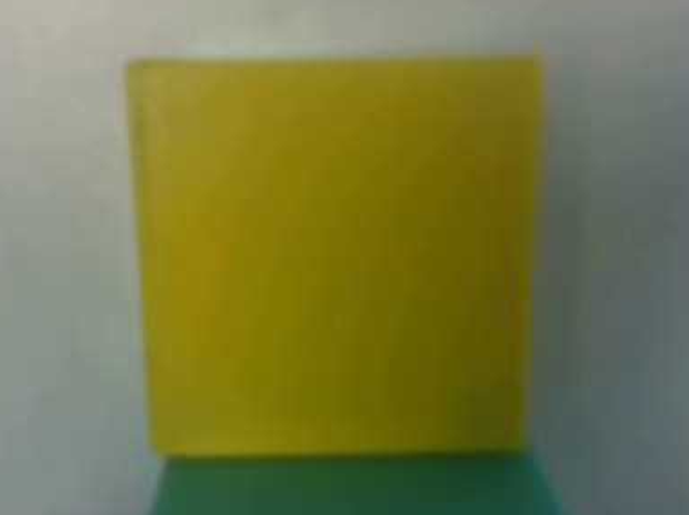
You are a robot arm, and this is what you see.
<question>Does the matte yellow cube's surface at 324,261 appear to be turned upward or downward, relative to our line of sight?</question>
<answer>Down.</answer>
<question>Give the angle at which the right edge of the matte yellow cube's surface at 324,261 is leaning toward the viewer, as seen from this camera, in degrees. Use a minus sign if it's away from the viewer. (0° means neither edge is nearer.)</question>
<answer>-3</answer>
